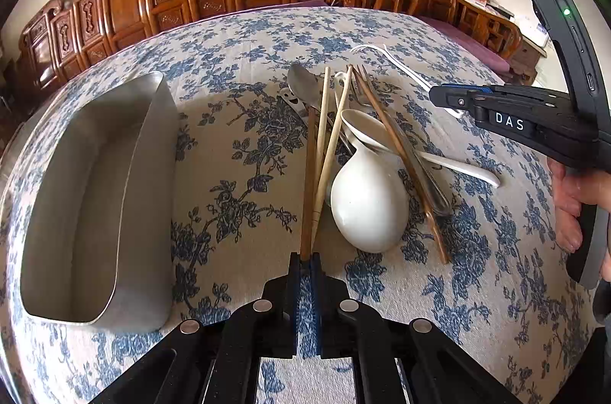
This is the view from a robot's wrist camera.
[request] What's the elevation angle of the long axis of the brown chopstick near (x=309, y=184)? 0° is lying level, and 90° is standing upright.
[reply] 1°.
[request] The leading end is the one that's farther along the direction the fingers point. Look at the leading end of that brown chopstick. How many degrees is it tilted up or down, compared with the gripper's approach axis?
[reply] Up by 43°.
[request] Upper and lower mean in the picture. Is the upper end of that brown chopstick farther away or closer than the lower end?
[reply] Farther away.
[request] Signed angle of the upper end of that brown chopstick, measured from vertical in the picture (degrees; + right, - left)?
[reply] 3
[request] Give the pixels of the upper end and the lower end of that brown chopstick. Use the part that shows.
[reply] (x=313, y=107) and (x=305, y=261)
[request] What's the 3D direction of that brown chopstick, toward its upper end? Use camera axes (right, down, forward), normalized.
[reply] [0.05, -0.85, 0.52]
